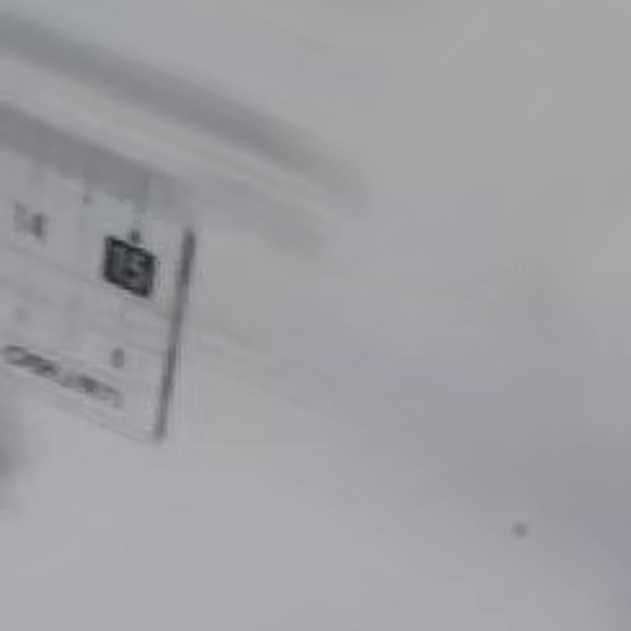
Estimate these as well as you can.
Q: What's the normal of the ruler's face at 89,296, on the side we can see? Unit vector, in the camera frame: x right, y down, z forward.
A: x=-0.51, y=0.39, z=-0.77
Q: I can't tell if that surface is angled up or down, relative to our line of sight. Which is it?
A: down
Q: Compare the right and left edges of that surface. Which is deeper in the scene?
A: left
